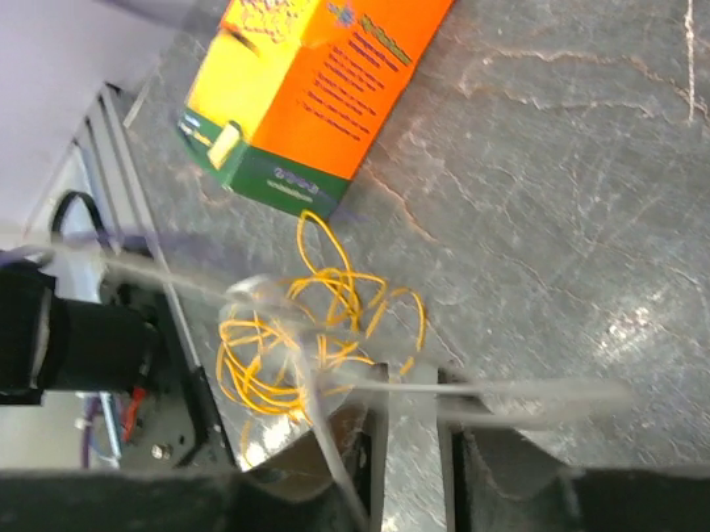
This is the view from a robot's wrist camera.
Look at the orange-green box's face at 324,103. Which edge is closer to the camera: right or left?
left
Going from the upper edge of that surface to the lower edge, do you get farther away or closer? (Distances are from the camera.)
farther away
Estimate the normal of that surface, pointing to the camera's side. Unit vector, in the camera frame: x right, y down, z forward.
x=0.55, y=0.51, z=-0.67
